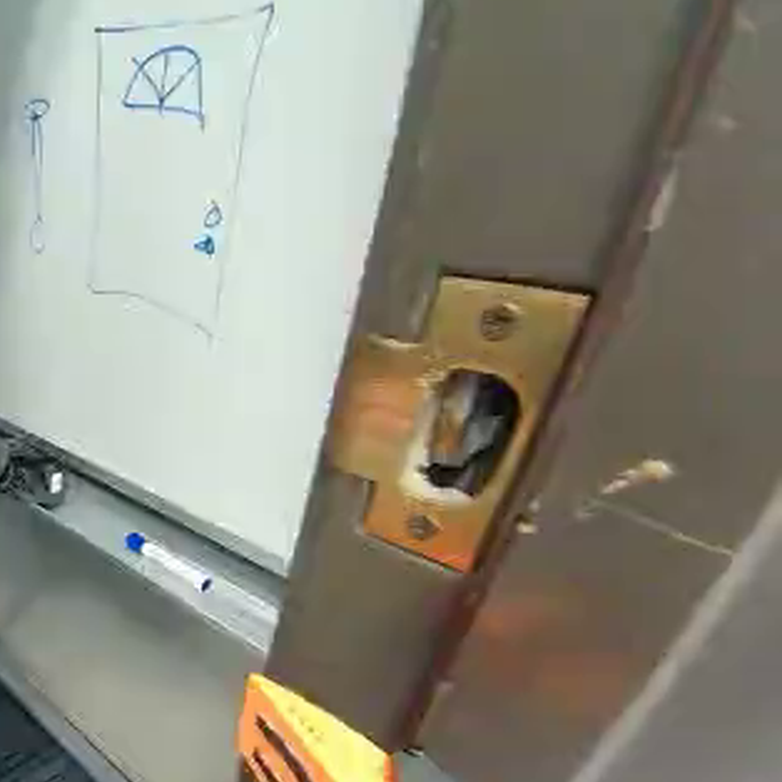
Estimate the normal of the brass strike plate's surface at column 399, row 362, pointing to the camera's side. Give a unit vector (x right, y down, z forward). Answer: (-0.47, 0.16, -0.87)
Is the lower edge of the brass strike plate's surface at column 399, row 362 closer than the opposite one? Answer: No
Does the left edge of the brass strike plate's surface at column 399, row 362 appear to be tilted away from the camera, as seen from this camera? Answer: Yes
